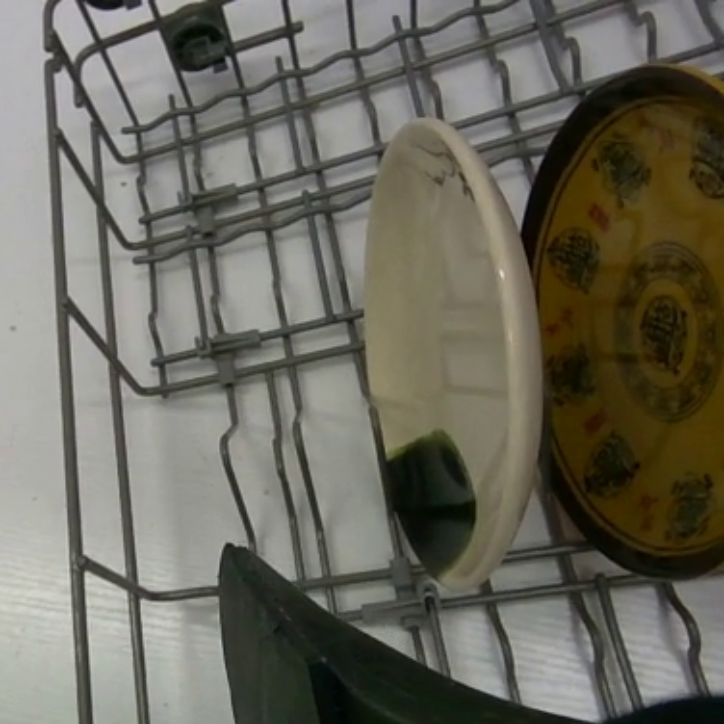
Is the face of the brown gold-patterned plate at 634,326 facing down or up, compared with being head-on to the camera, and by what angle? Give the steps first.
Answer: Normal (right, down, forward): [-0.97, 0.09, -0.24]
Result: Down by 8°.
